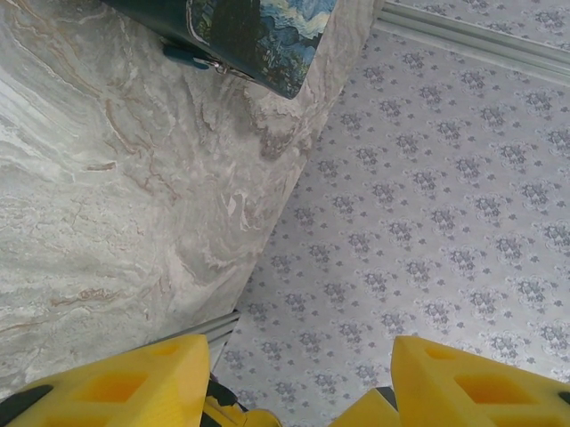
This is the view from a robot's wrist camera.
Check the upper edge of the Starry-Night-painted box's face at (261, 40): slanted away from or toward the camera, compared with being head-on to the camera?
Toward
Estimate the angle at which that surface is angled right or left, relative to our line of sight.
59° right
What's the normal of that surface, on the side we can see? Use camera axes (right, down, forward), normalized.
x=0.86, y=0.44, z=-0.27
